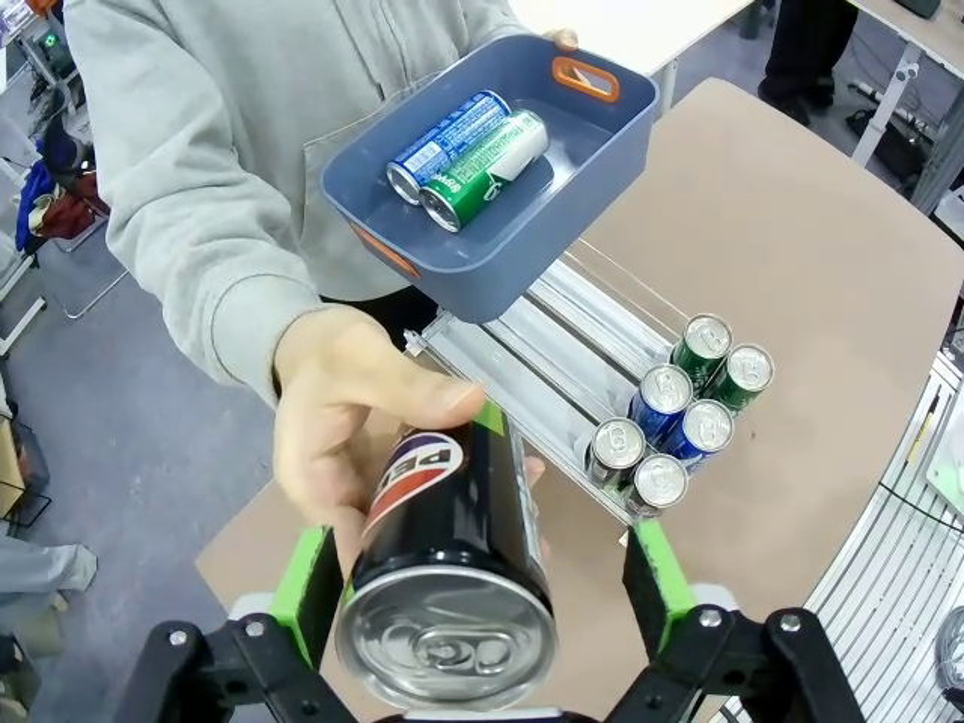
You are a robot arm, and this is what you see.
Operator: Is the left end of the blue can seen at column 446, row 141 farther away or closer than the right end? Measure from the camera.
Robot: Closer
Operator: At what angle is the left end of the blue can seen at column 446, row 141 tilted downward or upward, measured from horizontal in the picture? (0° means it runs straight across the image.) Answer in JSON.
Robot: {"direction": "down", "degrees": 39}
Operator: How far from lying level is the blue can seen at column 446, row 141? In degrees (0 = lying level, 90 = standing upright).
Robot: 0 degrees
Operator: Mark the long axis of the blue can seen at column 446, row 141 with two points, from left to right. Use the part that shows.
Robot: column 392, row 186 and column 501, row 98
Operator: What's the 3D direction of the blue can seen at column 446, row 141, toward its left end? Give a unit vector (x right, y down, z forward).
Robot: x=-0.67, y=0.71, z=-0.21
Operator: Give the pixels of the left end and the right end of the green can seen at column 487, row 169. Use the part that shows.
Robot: column 434, row 219 and column 542, row 120
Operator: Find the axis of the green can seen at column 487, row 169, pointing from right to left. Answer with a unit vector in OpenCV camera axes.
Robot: x=-0.66, y=0.73, z=-0.19
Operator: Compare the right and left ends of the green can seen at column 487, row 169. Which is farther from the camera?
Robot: The right end
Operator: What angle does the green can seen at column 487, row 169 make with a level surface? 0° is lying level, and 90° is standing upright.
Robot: 2 degrees
